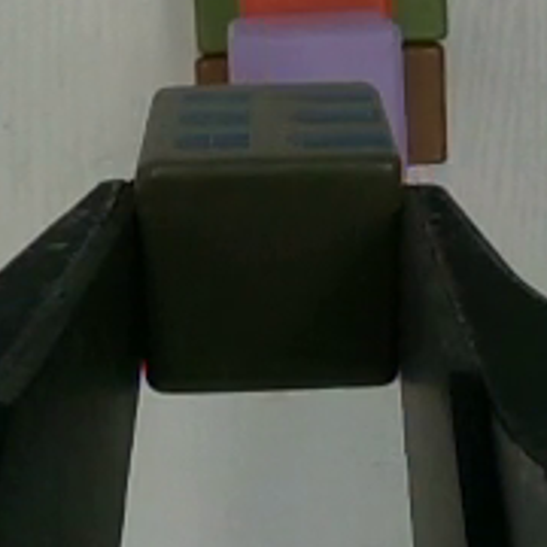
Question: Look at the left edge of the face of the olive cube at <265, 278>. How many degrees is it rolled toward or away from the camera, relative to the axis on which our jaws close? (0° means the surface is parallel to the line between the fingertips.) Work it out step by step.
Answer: Normal (right, down, forward): (0.03, 0.41, -0.91)
Line between the fingertips: (1.00, 0.01, -0.03)
Result: 3 degrees toward the camera.

